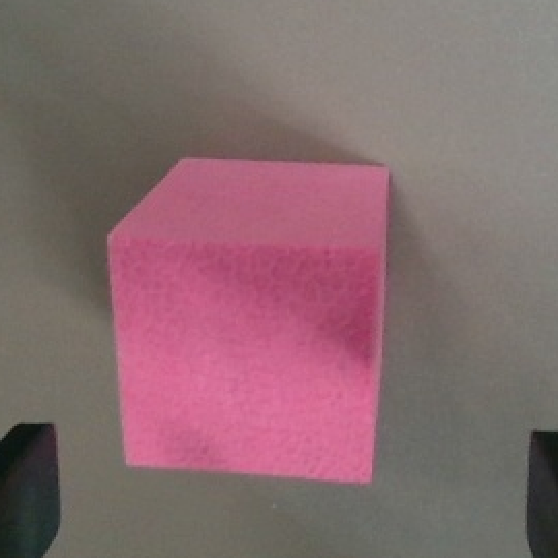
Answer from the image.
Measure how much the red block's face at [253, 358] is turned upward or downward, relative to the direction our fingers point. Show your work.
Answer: Normal (right, down, forward): x=-0.16, y=0.42, z=-0.89
Fingers: x=0.08, y=-0.22, z=0.97
Result: 12 deg down.
